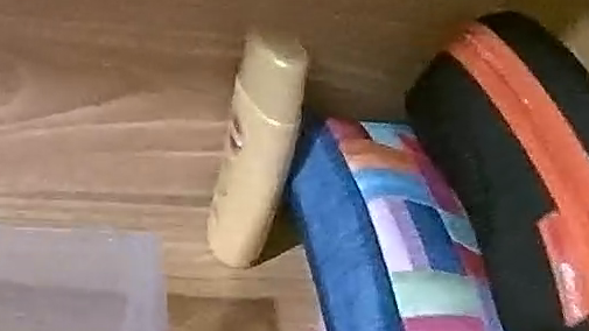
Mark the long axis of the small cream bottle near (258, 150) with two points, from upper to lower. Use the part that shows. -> (278, 33) and (228, 265)
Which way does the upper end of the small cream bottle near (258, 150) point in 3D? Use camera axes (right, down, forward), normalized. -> [0.25, -0.82, -0.52]
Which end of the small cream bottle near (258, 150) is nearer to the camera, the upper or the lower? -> Upper.
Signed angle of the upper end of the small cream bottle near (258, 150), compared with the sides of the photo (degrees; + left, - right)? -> -12
